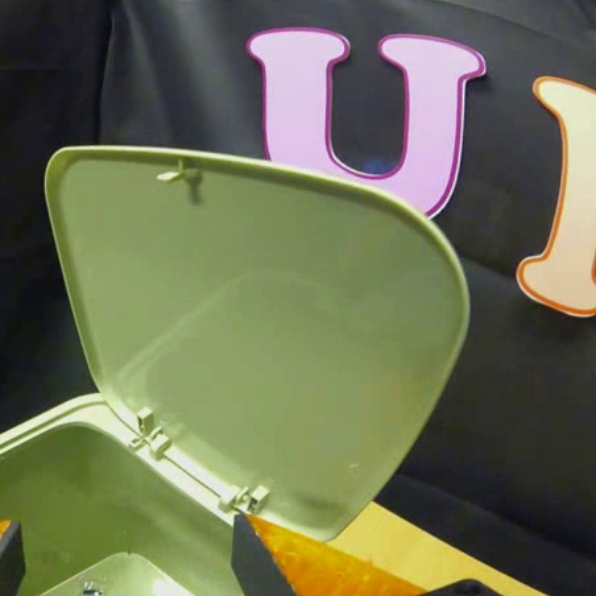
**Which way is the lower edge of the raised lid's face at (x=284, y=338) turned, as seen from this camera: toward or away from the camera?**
away

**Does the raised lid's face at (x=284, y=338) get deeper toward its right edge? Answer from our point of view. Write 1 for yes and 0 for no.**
0

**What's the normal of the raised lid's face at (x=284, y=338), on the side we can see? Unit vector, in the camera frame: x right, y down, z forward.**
[-0.48, 0.40, -0.78]

